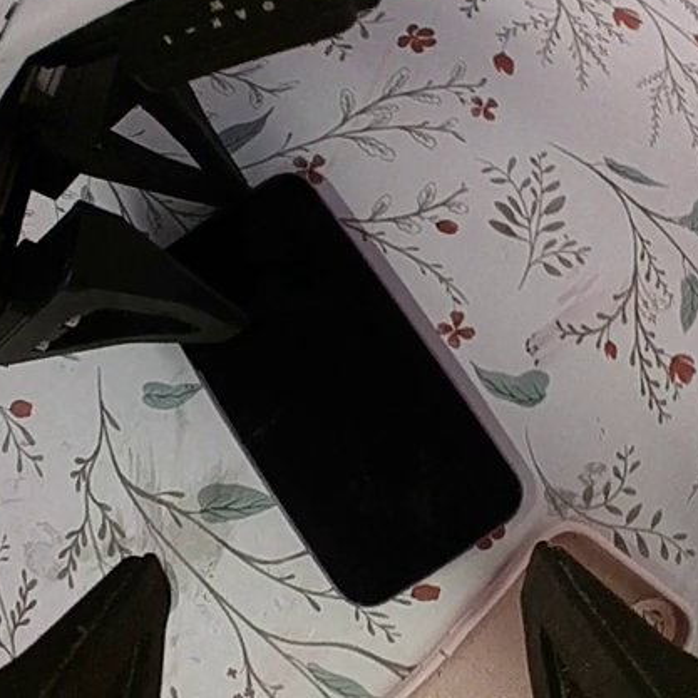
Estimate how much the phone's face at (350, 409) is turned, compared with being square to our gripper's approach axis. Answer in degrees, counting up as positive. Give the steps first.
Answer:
Normal (right, down, forward): [-0.08, -0.17, -0.98]
Fingers: [-0.02, -0.51, 0.86]
Result: 41
